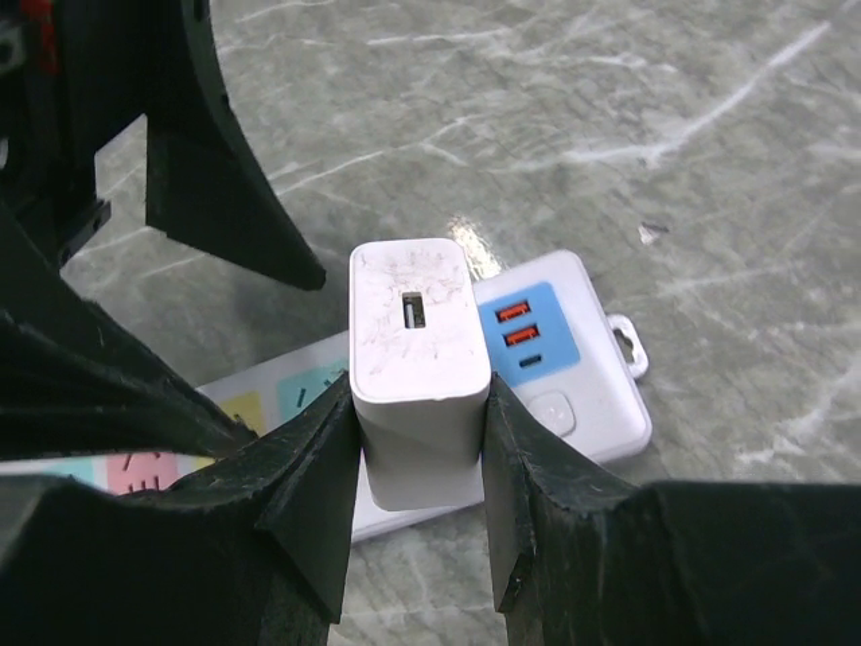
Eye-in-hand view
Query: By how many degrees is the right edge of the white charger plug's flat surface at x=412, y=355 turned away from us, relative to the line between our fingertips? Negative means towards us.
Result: 2
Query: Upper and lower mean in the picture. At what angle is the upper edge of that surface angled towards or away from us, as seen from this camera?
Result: away from us by 38 degrees
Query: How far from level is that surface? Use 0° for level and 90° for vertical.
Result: 28 degrees
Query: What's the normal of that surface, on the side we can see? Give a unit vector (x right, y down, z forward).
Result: (0.01, -0.67, -0.75)
